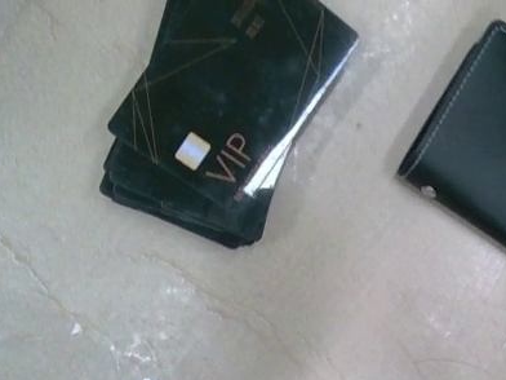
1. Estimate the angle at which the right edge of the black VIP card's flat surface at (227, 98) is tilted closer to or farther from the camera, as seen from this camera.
Closer to the camera by 4°.
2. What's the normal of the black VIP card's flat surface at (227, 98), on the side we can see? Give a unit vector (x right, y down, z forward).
x=-0.04, y=-0.05, z=-1.00
